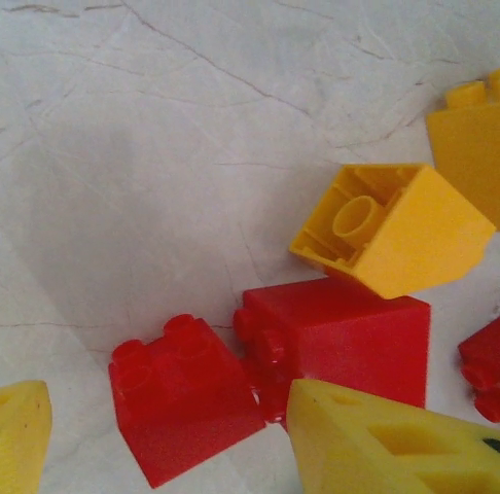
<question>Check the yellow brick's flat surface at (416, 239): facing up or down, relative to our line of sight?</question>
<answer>down</answer>
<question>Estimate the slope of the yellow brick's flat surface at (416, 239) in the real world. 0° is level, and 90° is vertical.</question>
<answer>1°</answer>
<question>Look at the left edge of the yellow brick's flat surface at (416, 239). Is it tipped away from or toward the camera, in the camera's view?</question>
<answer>toward the camera</answer>
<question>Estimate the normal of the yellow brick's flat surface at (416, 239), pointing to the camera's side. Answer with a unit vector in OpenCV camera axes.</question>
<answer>[0.39, 0.18, -0.90]</answer>
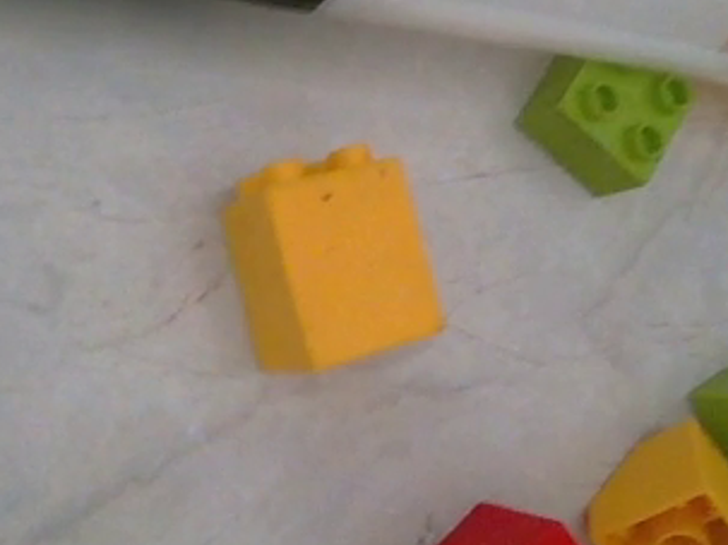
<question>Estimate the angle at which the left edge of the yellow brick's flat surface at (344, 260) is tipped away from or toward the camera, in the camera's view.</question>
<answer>24° toward the camera</answer>
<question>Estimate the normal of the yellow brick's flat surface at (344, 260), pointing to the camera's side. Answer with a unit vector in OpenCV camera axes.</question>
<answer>[0.42, -0.10, -0.90]</answer>
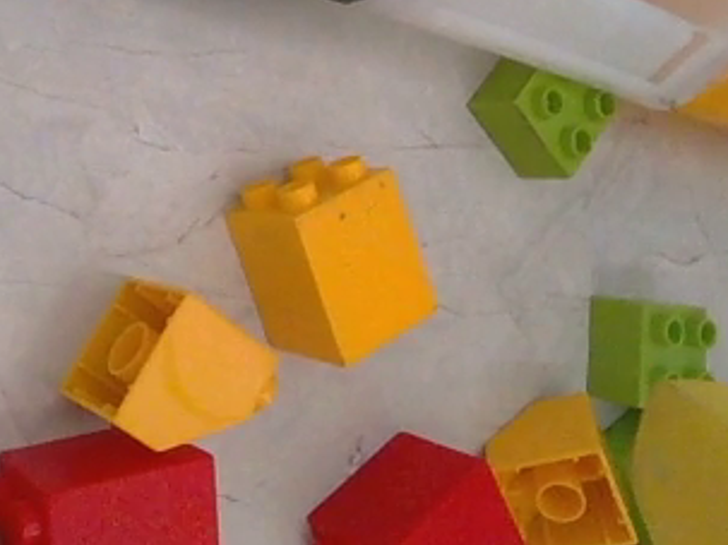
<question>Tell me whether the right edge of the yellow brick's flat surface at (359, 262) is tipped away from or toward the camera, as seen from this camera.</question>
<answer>away from the camera</answer>
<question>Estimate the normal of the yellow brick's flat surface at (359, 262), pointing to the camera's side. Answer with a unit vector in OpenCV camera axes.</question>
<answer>[0.62, 0.07, -0.78]</answer>
